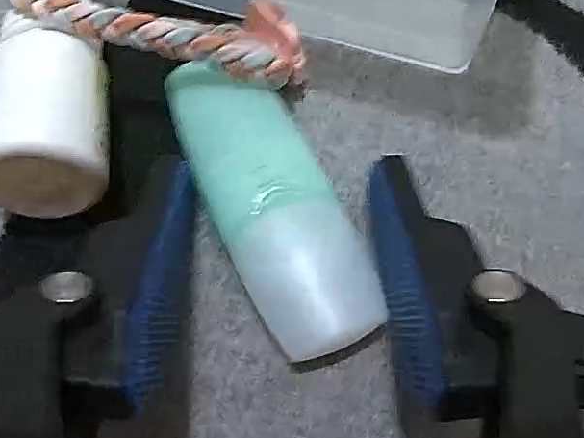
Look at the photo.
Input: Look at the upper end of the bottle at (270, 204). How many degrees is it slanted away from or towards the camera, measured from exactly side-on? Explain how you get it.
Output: Ends: upper (198, 58); lower (346, 347)
Axis, lower to upper (right, down, forward): [-0.44, -0.84, 0.31]
Result: 22 degrees away.
